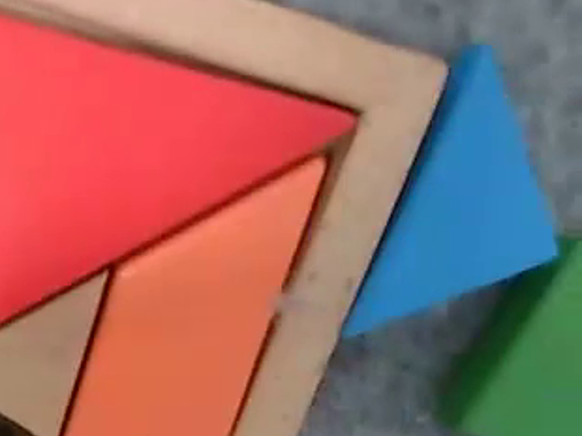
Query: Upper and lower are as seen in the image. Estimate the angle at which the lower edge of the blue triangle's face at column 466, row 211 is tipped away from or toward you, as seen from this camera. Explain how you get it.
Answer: Normal (right, down, forward): [0.31, 0.08, -0.95]
Result: Away from me by 5°.
